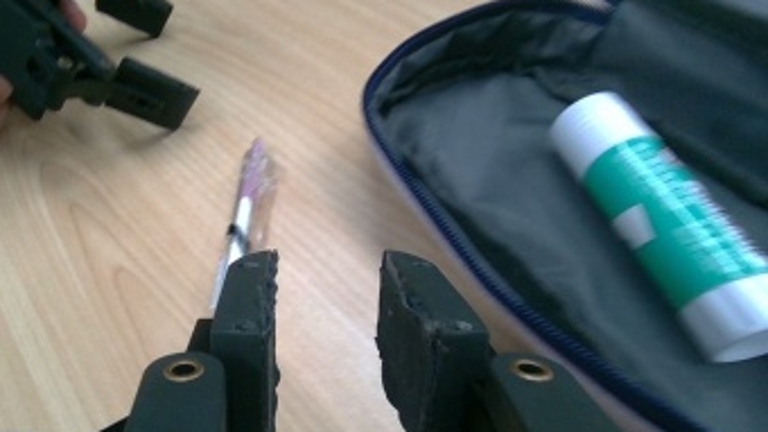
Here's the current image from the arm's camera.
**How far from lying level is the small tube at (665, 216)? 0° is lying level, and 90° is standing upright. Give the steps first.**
Ends: upper (579, 100); lower (767, 352)
Axis, lower to upper (right, down, forward): (-0.22, -0.75, 0.63)
Up: (0.01, -0.65, -0.76)
Result: 0°.

